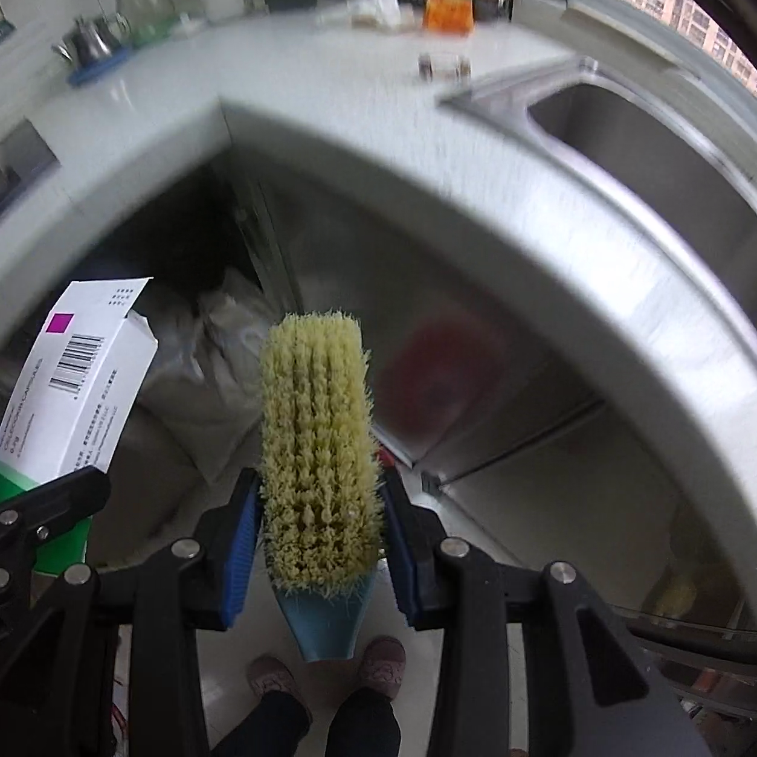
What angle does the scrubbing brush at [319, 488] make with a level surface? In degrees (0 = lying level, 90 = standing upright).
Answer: 3°
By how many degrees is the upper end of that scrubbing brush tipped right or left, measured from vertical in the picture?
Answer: left by 2°
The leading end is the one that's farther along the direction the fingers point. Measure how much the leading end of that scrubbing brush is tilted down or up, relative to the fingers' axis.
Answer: up by 58°
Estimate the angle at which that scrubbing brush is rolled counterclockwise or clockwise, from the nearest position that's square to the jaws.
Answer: counterclockwise by 3°
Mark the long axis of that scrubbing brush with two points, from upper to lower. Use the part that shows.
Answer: [312, 313] and [326, 659]
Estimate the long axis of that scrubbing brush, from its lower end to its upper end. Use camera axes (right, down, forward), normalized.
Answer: (-0.08, -0.95, 0.29)
